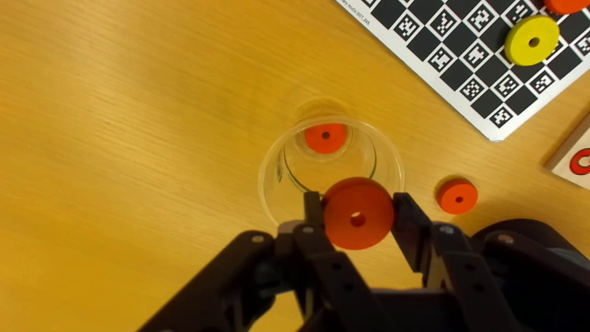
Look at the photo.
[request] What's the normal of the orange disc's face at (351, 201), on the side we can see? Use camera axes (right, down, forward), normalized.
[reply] (0.05, 0.28, -0.96)
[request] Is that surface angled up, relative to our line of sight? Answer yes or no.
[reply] No
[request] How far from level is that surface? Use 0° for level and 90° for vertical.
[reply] 10°
